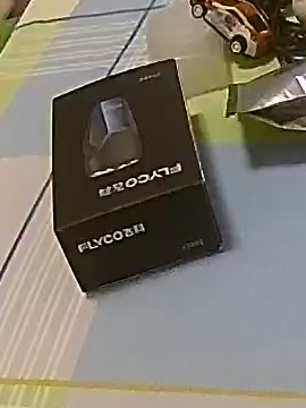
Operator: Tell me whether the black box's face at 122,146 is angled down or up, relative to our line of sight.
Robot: up
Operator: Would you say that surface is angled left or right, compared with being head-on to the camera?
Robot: left
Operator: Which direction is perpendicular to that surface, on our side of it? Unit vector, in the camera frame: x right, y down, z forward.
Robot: [-0.28, -0.73, -0.62]
